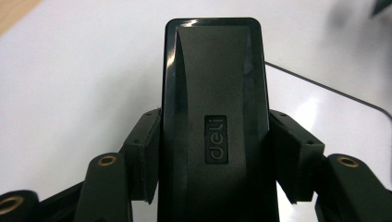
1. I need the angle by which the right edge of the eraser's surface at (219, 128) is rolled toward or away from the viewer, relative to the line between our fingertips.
2° away.
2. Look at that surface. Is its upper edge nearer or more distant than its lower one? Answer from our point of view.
More distant.
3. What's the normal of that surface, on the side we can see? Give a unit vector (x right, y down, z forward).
x=0.03, y=-0.25, z=-0.97
